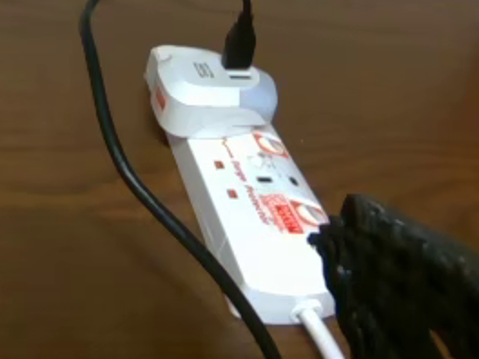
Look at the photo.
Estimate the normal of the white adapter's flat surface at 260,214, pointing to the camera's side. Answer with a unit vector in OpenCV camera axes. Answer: (0.25, -0.71, -0.65)
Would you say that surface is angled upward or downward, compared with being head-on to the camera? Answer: up
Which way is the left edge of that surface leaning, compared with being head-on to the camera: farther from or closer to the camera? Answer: closer
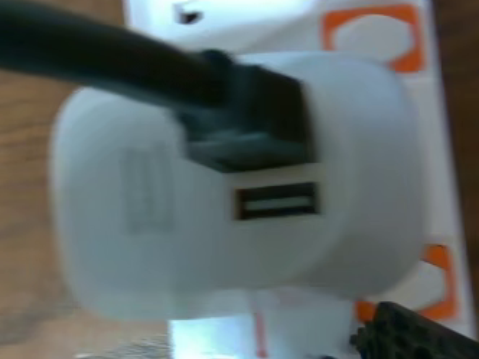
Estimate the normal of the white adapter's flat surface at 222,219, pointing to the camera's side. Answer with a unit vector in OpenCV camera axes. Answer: (-0.11, -0.03, -0.99)
